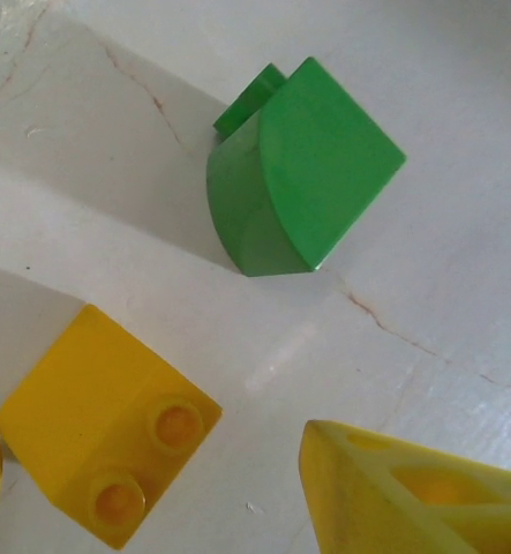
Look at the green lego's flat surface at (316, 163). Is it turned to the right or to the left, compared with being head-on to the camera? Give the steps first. Normal (right, down, forward): x=0.40, y=-0.02, z=-0.91
Result: To the right
